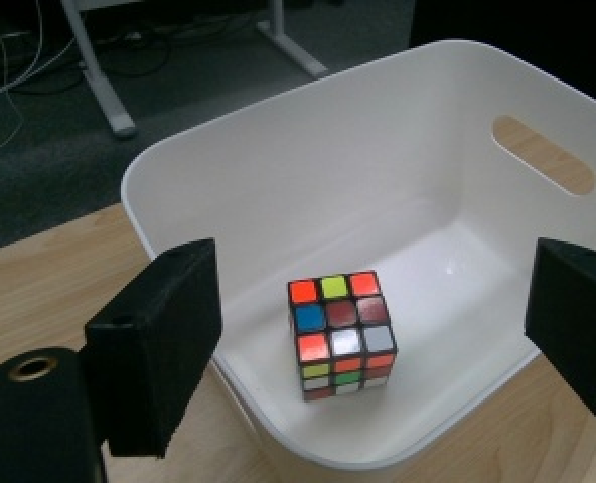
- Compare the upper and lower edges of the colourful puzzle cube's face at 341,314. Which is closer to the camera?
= lower
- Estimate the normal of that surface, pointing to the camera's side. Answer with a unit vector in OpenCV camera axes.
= (-0.03, -0.60, -0.80)
